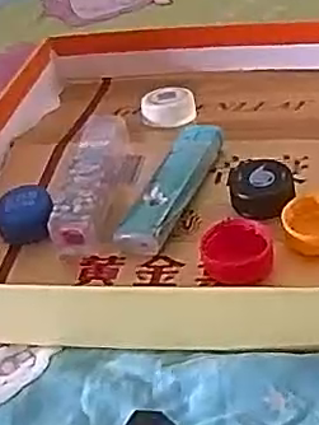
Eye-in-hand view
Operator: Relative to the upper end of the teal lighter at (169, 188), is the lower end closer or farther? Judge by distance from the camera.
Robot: Closer
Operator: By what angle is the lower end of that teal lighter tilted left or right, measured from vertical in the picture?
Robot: Left by 32 degrees
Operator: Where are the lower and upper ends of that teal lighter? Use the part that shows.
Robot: (128, 255) and (212, 122)
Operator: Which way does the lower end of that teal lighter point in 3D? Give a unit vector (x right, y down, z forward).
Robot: [-0.41, 0.66, -0.63]
